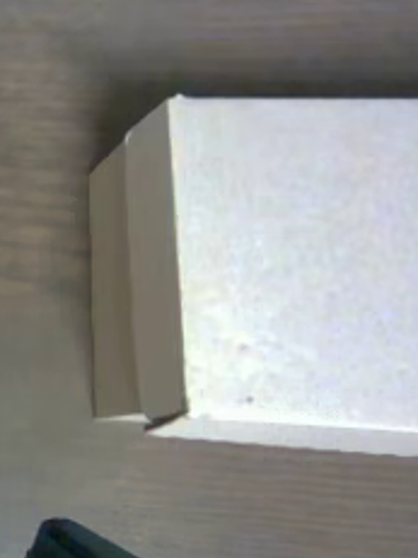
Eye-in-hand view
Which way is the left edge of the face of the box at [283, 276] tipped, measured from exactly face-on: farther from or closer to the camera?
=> Closer to the camera
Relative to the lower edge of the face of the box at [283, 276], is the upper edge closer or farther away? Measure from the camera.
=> Farther away
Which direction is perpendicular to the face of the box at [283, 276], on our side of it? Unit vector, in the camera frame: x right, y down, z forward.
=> (0.43, -0.24, -0.87)
